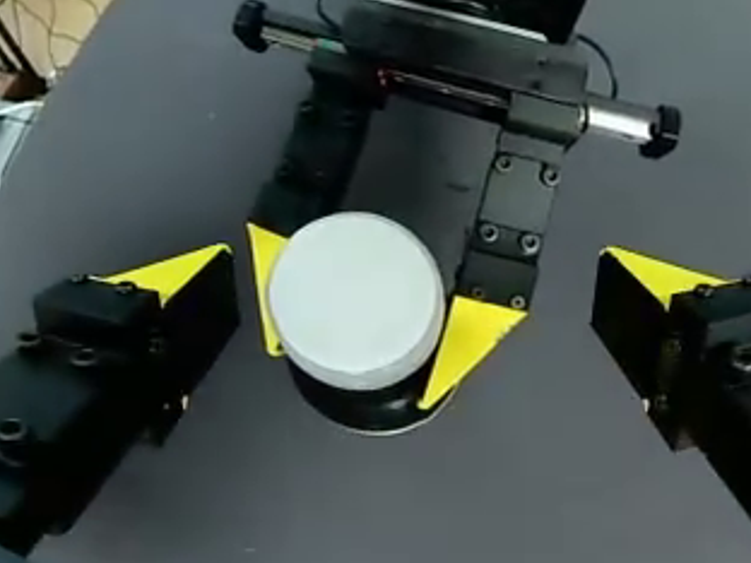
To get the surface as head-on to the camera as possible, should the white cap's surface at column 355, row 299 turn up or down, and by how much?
turn it down by 13 degrees
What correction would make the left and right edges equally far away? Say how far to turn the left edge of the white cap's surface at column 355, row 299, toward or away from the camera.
turn it toward the camera by 6 degrees
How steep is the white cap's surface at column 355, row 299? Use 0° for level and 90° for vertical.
2 degrees
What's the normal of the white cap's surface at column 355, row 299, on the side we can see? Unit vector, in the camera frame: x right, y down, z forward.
x=-0.07, y=-0.25, z=-0.97
